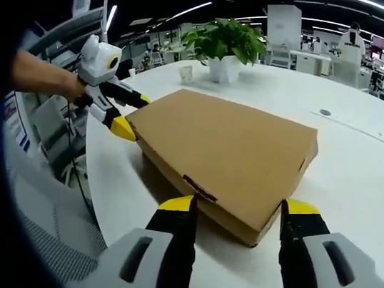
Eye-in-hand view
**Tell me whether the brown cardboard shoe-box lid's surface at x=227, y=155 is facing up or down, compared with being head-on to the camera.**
up

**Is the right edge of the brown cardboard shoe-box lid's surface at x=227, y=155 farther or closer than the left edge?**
closer

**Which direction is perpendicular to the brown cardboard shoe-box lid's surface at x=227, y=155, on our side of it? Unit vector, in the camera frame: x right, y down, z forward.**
x=-0.24, y=-0.75, z=-0.61

